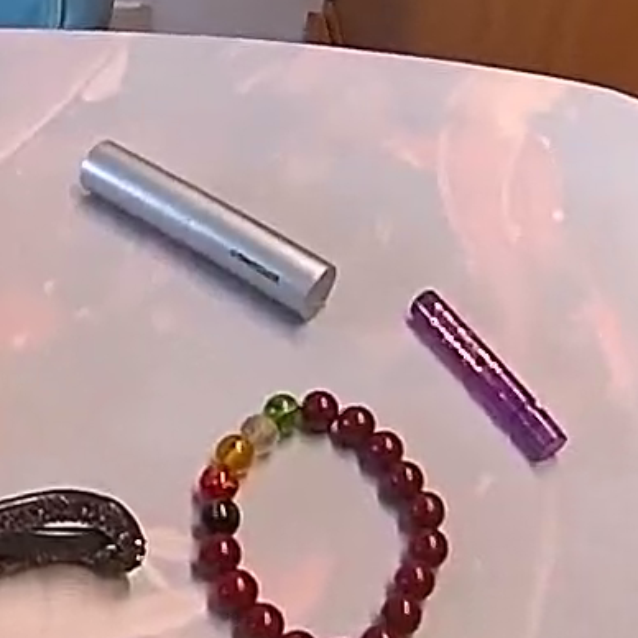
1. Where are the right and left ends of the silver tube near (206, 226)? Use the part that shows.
(327, 298) and (82, 158)
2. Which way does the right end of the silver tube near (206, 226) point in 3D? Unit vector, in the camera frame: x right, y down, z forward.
x=0.82, y=0.50, z=-0.29
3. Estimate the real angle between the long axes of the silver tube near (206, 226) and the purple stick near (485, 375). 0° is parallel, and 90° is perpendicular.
18°
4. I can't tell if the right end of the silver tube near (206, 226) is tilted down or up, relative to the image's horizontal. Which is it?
Down
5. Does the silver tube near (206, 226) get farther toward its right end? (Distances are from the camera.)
No
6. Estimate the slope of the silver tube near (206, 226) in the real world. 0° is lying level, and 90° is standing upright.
0°
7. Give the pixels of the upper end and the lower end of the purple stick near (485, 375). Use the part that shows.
(415, 298) and (553, 455)
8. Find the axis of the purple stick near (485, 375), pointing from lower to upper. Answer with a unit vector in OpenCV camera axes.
x=-0.60, y=-0.67, z=0.44
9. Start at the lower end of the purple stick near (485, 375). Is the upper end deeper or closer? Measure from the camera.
Deeper
